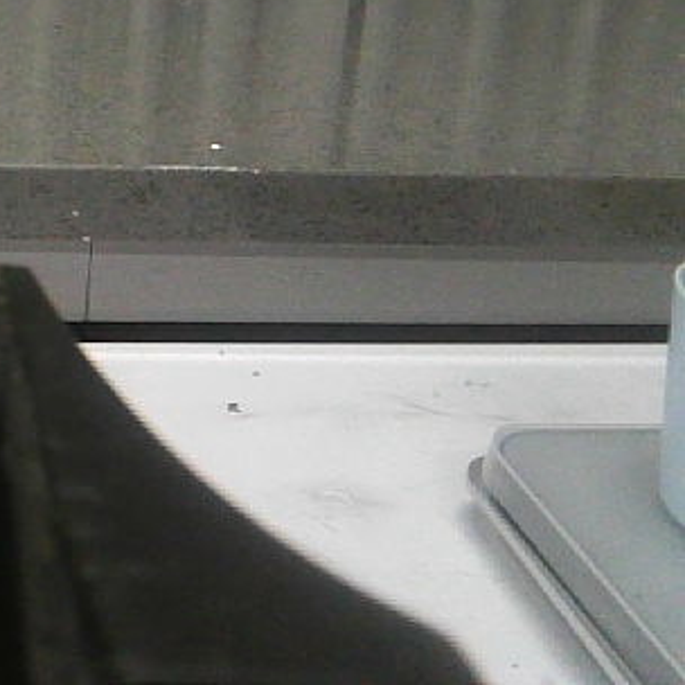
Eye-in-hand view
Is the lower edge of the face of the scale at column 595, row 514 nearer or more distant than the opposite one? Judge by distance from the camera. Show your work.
Normal (right, down, forward): [0.12, -0.88, -0.47]
Result: Nearer
